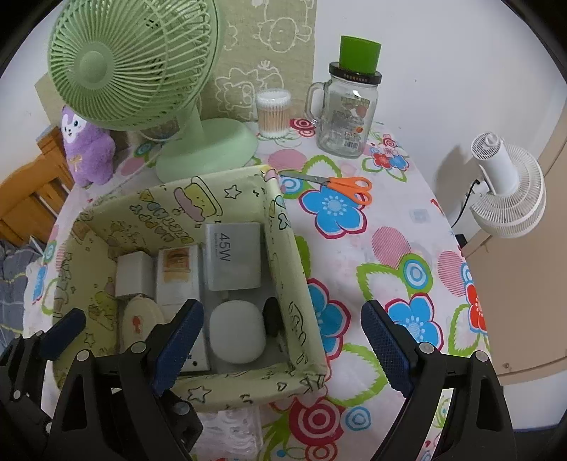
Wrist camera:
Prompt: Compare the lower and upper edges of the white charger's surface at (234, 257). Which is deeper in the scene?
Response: The lower edge

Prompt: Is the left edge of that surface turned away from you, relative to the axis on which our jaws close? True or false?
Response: False

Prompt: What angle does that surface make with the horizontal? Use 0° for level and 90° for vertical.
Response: 43°

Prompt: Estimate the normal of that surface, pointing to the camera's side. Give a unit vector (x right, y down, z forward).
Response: (0.30, 0.10, -0.95)

